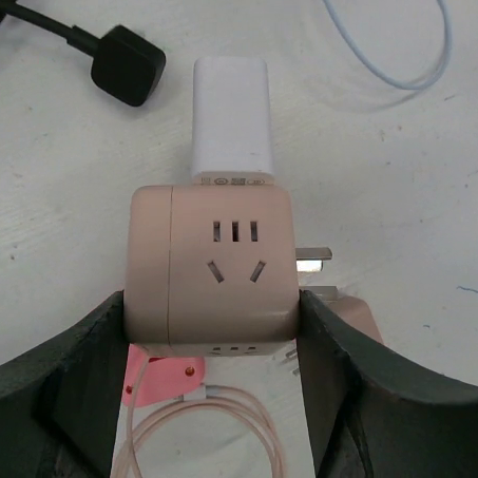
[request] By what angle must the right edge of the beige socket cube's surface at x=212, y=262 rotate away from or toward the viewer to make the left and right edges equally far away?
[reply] 0°
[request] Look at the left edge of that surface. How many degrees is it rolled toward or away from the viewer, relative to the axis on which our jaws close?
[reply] 3° toward the viewer
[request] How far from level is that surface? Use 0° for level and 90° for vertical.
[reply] 21°
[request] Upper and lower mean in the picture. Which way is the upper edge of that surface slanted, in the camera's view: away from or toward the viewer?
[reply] away from the viewer
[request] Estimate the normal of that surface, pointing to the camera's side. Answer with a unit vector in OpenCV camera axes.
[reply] (0.06, -0.32, -0.95)
